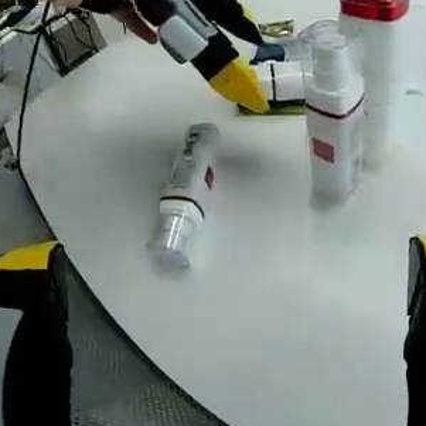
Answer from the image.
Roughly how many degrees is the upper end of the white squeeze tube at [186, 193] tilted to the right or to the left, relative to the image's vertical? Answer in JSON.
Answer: {"direction": "right", "degrees": 17}
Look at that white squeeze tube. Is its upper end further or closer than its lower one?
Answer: further
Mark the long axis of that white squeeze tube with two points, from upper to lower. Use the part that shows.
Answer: [208, 122] and [166, 264]
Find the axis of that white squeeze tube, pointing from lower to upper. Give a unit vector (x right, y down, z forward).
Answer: (0.20, -0.87, 0.45)
